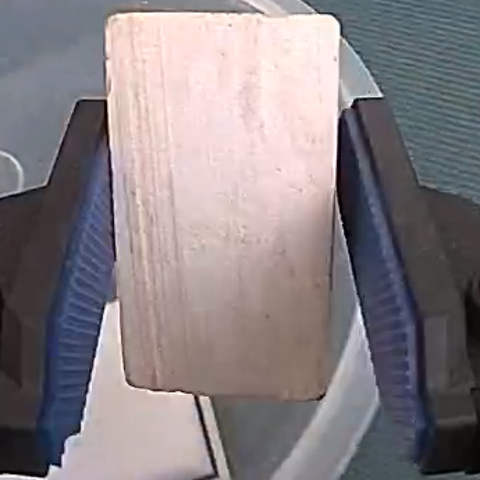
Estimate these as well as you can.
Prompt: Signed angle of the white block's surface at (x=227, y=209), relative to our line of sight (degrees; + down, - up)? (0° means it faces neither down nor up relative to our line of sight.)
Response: 20

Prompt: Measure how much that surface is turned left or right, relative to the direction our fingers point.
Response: Left by 8°.

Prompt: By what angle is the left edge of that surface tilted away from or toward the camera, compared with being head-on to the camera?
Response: Away from the camera by 7°.

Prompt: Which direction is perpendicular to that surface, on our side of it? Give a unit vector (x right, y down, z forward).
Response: [-0.10, 0.38, -0.92]

